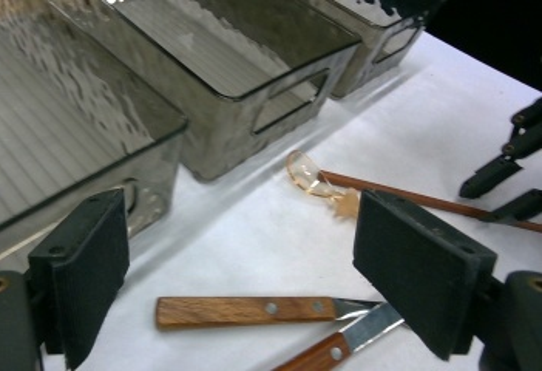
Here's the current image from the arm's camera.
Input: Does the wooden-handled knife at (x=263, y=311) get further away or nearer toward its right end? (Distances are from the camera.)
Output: Further away
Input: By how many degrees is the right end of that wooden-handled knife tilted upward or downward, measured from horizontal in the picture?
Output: Up by 1 deg
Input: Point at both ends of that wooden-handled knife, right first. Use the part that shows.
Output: (x=378, y=309) and (x=156, y=312)
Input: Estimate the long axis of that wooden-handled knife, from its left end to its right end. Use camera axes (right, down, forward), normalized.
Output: [0.94, 0.05, 0.33]
